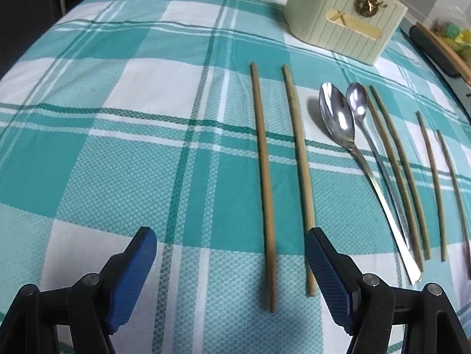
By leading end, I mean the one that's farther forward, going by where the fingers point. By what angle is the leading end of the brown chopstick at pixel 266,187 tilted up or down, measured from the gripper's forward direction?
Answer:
42 degrees up.
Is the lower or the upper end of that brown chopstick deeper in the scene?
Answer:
Upper.
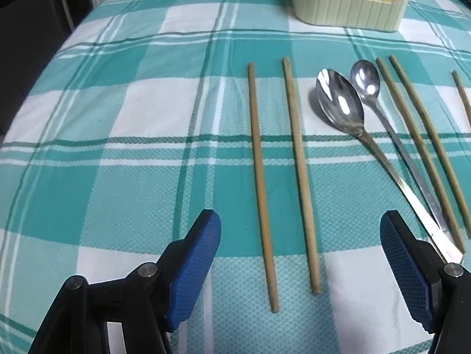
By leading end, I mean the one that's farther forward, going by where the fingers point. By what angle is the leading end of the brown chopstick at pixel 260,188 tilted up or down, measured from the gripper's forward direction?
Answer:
36 degrees up.
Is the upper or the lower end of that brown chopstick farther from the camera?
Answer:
Upper.
